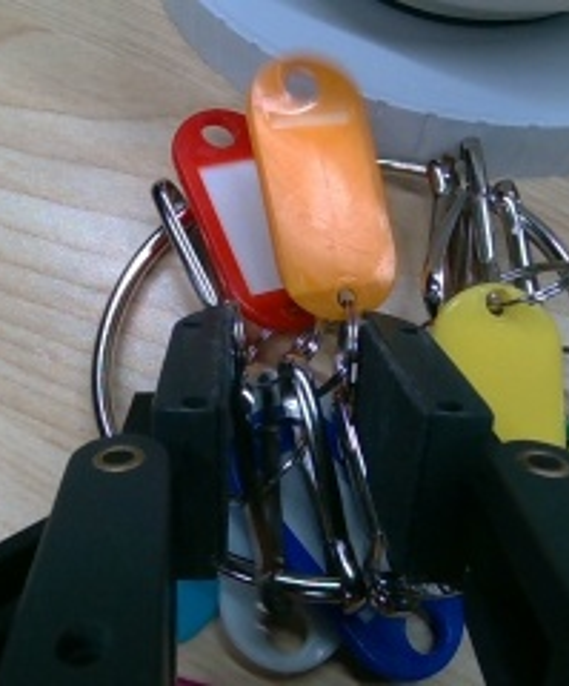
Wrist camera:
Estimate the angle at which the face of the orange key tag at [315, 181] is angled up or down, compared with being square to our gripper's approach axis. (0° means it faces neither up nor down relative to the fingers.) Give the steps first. Normal (right, down, forward): [0.03, -0.19, -0.98]
Fingers: [-0.06, -0.31, 0.95]
Result: up by 29 deg
